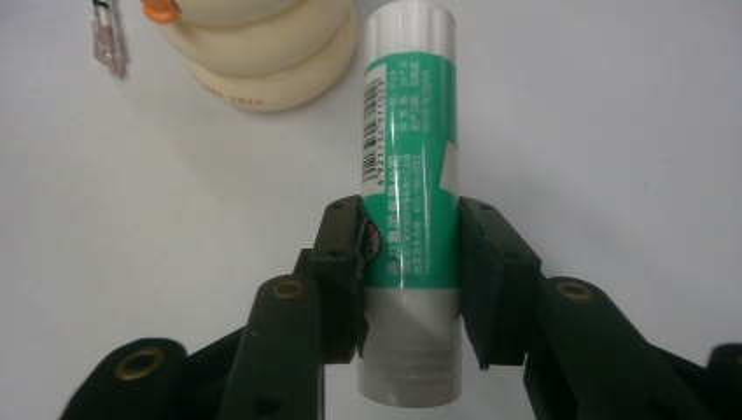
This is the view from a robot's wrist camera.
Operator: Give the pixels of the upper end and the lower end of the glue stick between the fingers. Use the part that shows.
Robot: (409, 1) and (416, 406)
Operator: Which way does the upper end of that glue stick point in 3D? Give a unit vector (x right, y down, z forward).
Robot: [0.00, -0.99, 0.12]
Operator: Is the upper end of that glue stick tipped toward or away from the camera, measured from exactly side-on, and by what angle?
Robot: away from the camera by 9°
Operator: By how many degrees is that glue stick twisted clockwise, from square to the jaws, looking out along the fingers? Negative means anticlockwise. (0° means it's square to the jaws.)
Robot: 0
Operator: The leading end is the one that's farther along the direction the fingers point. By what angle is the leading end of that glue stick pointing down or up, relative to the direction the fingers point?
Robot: up by 66°
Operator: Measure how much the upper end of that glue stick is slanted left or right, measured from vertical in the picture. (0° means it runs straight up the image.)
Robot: left by 1°
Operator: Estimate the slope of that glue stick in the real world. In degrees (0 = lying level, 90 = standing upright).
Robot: 12°
